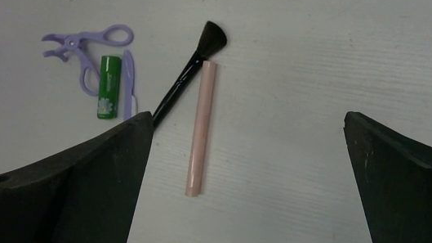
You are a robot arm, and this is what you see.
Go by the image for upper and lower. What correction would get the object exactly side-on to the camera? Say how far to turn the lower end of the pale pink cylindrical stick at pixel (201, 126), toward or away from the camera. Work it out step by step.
Ends: lower (192, 196); upper (210, 61)
Axis, upper to lower (right, down, forward): (-0.12, 0.99, 0.07)
Result: turn it 5 degrees toward the camera
